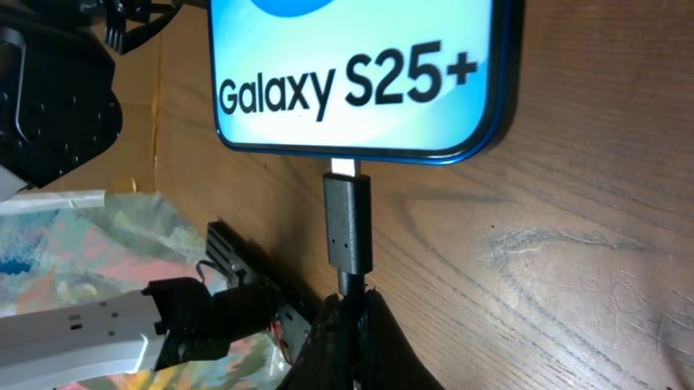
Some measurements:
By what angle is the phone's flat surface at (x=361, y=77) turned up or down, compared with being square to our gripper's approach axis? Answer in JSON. {"direction": "up", "degrees": 14}
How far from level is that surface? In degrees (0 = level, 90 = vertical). 6°
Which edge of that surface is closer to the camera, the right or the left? Right
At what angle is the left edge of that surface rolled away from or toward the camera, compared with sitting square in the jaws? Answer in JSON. {"direction": "away", "degrees": 40}
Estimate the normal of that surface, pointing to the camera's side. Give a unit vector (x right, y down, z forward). x=-0.64, y=0.14, z=-0.75
